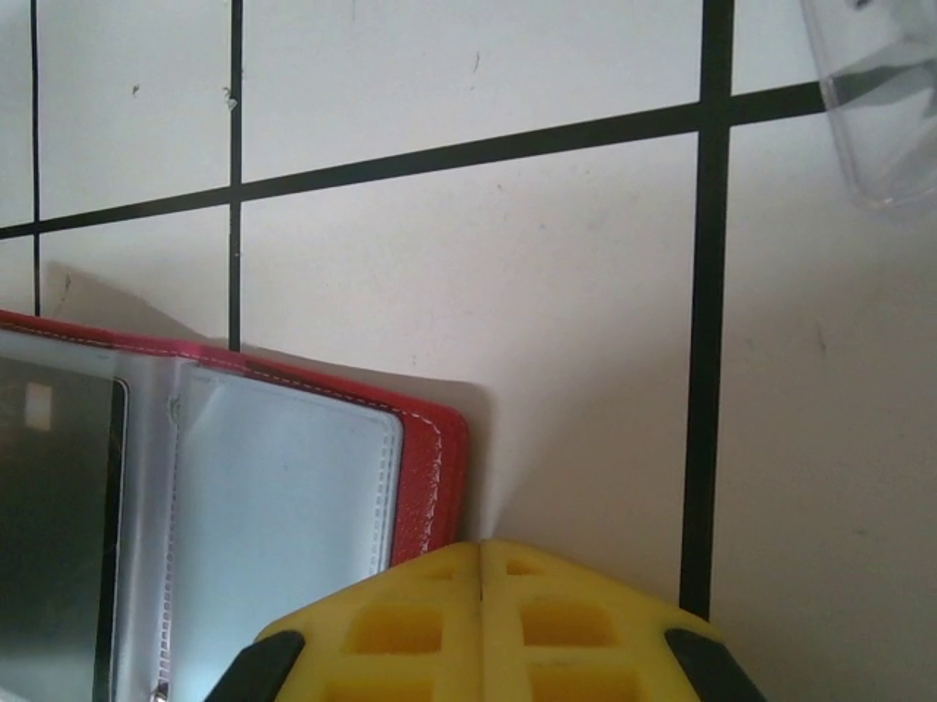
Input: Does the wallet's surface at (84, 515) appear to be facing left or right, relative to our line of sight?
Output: left
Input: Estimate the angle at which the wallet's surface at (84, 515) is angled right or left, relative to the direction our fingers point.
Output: left by 28 degrees
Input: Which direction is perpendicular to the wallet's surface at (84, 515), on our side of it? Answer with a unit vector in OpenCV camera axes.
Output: x=-0.45, y=0.02, z=-0.89
